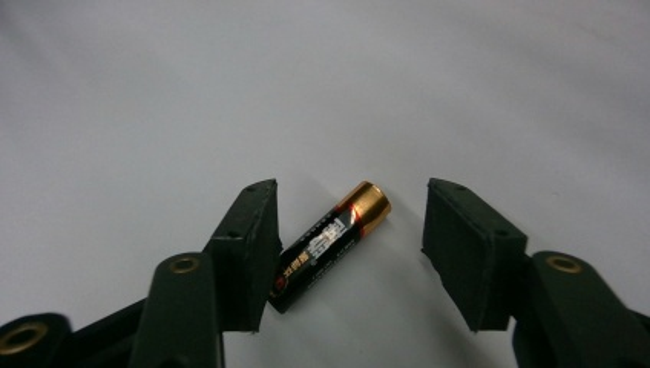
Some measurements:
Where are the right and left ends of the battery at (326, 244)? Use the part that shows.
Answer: (382, 192) and (267, 298)
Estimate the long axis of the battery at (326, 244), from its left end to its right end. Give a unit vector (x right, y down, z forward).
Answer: [0.73, -0.63, 0.28]
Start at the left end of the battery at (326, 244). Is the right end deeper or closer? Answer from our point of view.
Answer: deeper
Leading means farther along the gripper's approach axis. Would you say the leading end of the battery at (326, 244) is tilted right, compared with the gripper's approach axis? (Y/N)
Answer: Y
